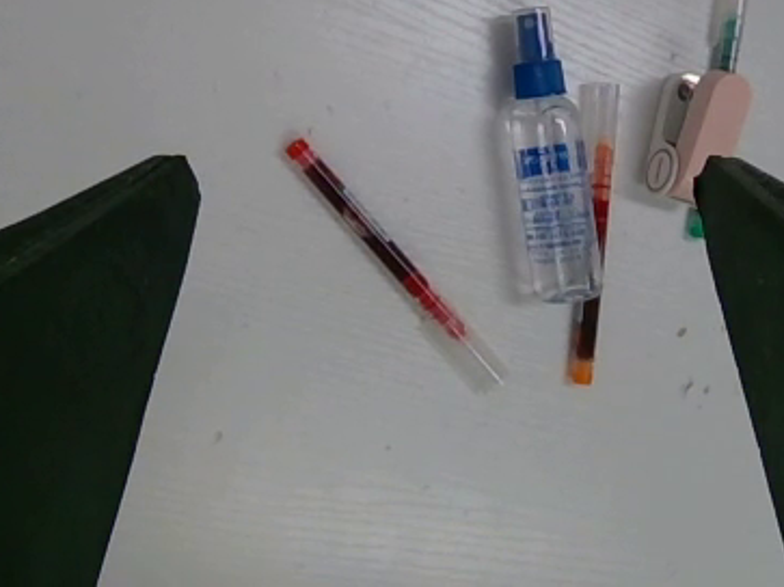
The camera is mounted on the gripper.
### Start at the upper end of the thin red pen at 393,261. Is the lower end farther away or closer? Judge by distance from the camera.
farther away

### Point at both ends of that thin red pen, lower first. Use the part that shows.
498,384 and 292,141

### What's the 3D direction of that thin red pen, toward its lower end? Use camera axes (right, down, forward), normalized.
(0.62, 0.71, 0.32)

